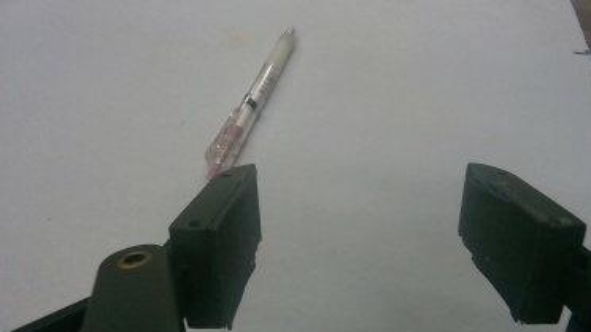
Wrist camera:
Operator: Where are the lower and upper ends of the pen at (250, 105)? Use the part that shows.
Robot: (207, 178) and (295, 30)
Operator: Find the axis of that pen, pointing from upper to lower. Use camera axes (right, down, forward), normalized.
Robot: x=-0.31, y=0.75, z=-0.59
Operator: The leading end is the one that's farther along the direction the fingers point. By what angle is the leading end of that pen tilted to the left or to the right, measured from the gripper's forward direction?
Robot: To the right by 17°.
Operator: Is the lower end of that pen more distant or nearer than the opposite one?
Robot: Nearer.
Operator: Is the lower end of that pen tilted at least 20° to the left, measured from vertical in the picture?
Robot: Yes.
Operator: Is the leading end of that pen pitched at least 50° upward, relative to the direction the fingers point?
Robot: No.
